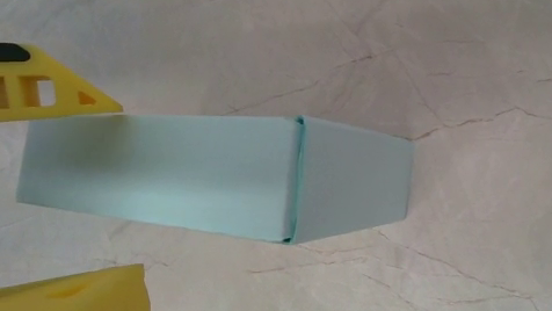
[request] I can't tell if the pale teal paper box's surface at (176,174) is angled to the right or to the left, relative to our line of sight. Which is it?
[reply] To the left.
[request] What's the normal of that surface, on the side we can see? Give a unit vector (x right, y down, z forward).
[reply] x=-0.57, y=-0.06, z=-0.82
